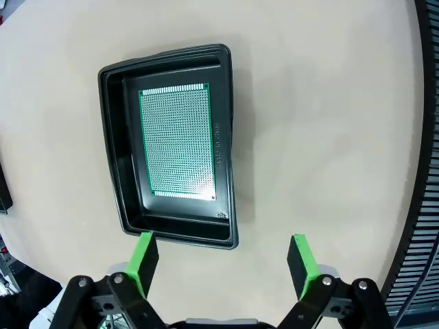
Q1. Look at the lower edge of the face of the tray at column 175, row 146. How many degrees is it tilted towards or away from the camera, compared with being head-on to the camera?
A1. 14° away from the camera.

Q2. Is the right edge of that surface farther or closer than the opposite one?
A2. Closer.

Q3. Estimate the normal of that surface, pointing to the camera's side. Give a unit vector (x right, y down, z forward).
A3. [-0.27, 0.28, -0.92]

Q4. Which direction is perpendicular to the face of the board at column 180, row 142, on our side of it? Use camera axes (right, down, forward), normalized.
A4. [-0.27, 0.28, -0.92]

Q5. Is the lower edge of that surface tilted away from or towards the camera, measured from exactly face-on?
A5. Away from the camera.

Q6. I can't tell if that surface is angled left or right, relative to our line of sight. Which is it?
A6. Left.

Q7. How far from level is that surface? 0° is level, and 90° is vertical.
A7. 0°.

